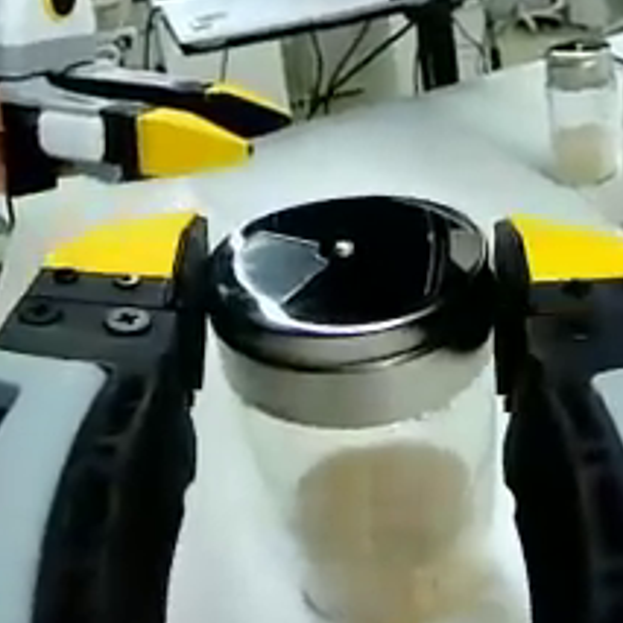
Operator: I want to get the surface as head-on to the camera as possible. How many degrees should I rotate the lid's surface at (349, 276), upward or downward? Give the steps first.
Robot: Normal (right, down, forward): [-0.10, -0.75, -0.65]
Result: Turn it 52 deg downward
